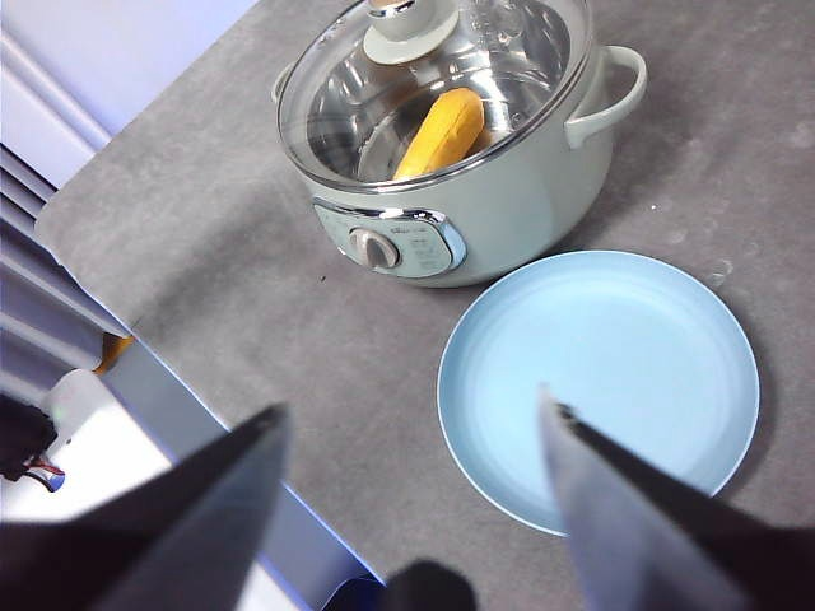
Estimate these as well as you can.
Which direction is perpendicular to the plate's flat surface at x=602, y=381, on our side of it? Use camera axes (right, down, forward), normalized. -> [-0.34, -0.50, -0.80]
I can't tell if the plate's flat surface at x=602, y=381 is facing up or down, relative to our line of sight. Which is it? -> up
